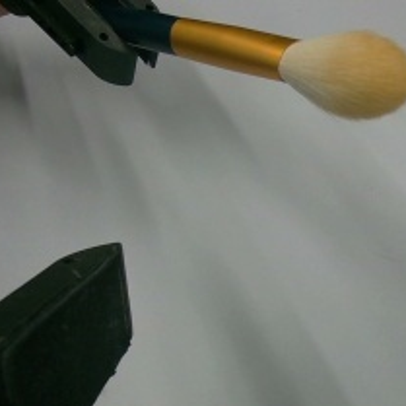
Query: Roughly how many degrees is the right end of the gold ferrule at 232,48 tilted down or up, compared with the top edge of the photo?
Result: down by 12 deg
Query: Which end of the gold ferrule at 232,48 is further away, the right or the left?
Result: the left end
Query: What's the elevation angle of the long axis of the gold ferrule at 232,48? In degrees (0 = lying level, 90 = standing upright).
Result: 8 deg
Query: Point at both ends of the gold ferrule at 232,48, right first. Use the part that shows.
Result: 291,60 and 171,35
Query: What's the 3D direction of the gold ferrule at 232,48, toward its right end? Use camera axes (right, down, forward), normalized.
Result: x=0.73, y=0.31, z=-0.60
